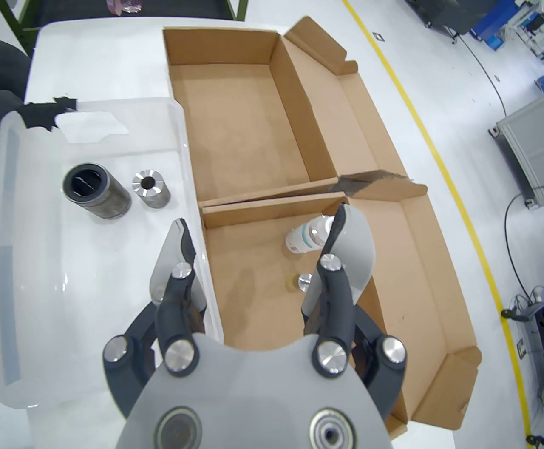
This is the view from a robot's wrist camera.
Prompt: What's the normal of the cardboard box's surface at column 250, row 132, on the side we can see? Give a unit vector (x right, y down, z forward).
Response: x=0.29, y=-0.23, z=-0.93

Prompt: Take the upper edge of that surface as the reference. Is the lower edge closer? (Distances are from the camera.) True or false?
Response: True.

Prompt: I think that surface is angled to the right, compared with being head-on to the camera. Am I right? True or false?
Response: True.

